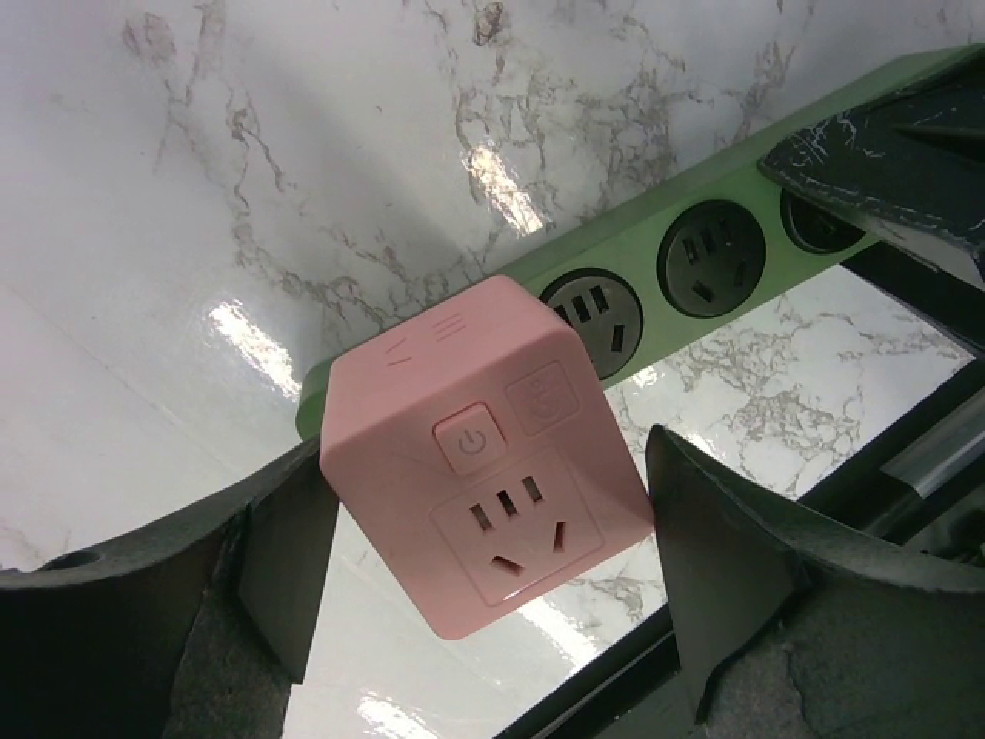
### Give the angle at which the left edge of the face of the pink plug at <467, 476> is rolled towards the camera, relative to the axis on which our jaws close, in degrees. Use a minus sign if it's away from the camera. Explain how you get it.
Normal (right, down, forward): (0.15, 0.26, -0.95)
Line between the fingertips: (1.00, -0.01, -0.02)
Result: 9

